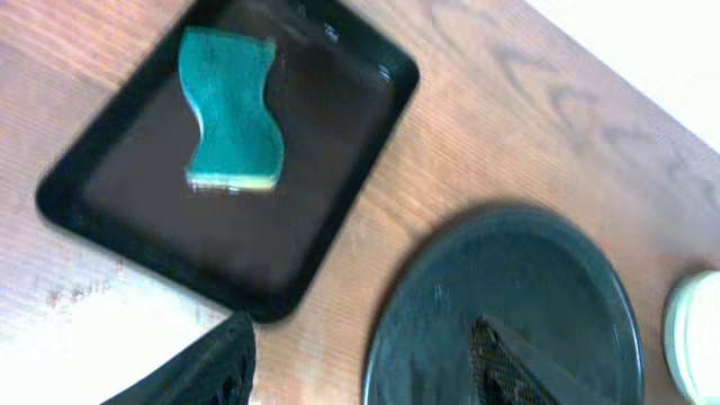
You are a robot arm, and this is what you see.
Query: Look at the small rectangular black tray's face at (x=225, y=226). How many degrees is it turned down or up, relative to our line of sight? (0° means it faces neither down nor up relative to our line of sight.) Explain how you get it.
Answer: Normal (right, down, forward): (0.37, -0.11, -0.92)
Result: up by 3 degrees
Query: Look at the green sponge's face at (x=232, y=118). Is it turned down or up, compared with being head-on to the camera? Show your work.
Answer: Normal (right, down, forward): (0.35, -0.09, -0.93)
Result: up
